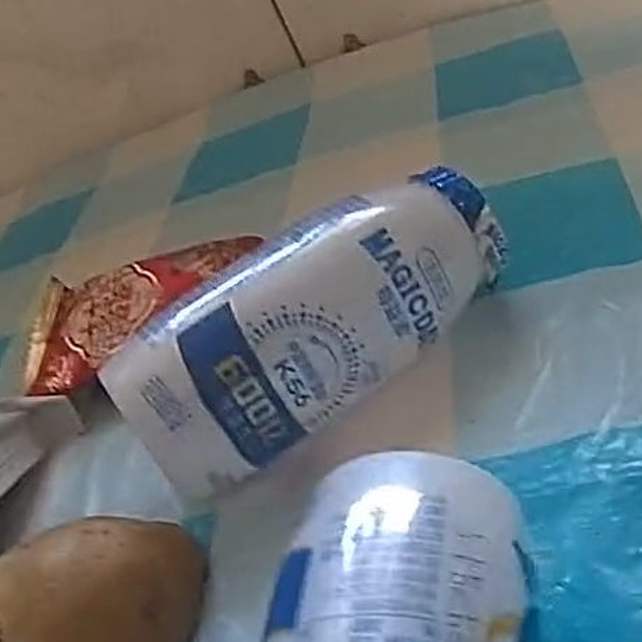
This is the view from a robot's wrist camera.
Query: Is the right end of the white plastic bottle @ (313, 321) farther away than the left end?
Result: yes
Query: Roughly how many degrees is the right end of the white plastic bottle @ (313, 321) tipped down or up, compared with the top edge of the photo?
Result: up by 34 degrees
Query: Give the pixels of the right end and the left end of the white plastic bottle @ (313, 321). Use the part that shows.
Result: (489, 205) and (141, 443)
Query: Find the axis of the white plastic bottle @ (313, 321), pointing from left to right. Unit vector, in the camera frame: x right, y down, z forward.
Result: x=0.80, y=-0.55, z=0.24
